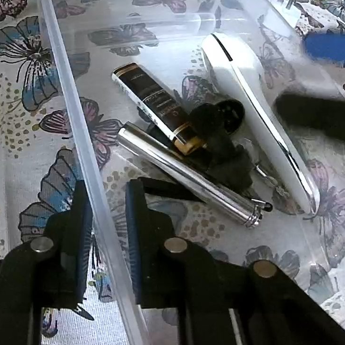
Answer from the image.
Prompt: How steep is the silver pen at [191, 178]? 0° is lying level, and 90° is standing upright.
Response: 1 deg.

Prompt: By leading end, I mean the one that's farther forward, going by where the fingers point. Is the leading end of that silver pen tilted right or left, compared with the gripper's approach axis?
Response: Left.

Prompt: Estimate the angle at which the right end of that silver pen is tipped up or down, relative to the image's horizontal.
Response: Down by 34 deg.

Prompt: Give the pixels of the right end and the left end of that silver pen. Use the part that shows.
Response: [262, 225] and [120, 130]

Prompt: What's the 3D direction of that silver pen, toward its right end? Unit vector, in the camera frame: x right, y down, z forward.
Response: [0.83, 0.56, 0.04]

